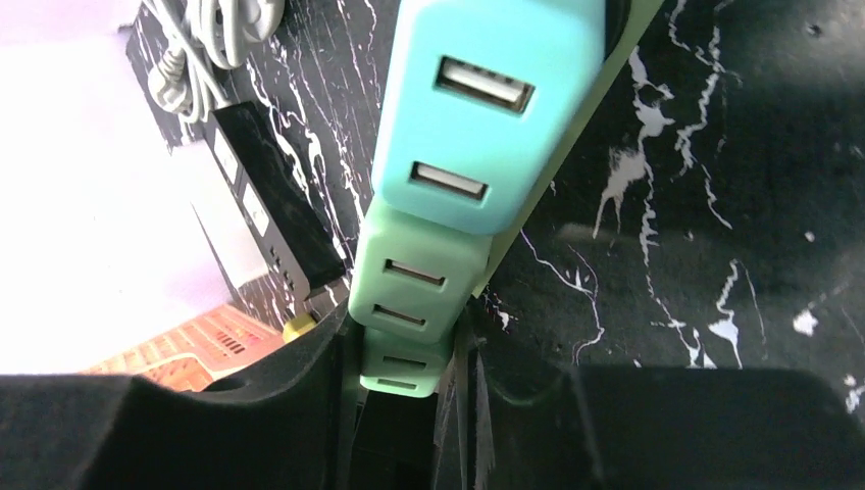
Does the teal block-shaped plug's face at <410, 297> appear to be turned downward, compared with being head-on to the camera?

Yes.

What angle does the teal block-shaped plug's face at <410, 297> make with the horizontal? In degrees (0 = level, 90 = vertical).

39 degrees.

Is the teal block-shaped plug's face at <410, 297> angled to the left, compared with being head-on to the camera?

Yes.

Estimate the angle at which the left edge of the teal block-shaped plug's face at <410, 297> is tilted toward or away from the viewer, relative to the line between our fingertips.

10 degrees away.

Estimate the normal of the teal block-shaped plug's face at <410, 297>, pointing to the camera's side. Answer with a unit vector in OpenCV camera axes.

[-0.16, 0.70, -0.70]

